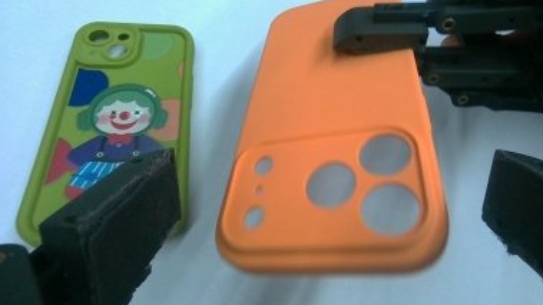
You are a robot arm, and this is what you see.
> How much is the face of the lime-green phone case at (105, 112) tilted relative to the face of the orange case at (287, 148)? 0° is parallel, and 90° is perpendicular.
29 degrees
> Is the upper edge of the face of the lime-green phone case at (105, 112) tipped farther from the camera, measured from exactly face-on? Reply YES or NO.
YES
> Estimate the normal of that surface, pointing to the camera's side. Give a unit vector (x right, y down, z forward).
[0.10, -0.46, -0.88]
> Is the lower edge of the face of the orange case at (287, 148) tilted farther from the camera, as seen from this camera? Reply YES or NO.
NO
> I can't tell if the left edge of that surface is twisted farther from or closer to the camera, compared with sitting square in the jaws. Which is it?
Farther from the camera
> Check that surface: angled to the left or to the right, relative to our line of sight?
To the left
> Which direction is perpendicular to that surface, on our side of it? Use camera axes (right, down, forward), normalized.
[-0.37, -0.56, -0.74]
